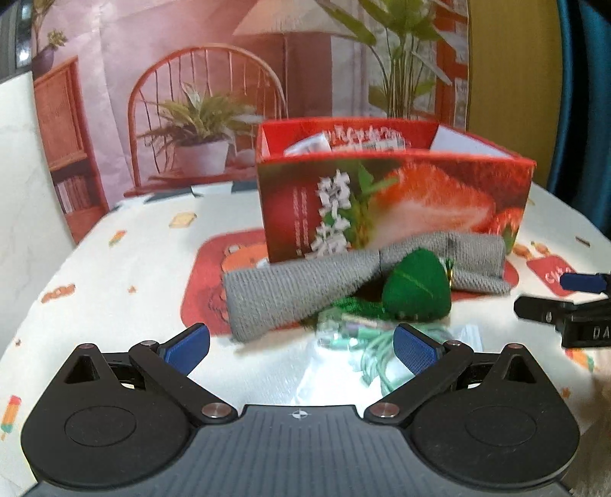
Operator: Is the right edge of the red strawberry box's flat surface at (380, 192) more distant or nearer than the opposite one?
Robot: more distant
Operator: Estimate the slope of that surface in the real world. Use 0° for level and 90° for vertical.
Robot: 89°
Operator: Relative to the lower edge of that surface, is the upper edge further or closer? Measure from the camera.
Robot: closer
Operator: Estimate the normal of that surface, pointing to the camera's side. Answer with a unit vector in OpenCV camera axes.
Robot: x=0.11, y=0.53, z=-0.84
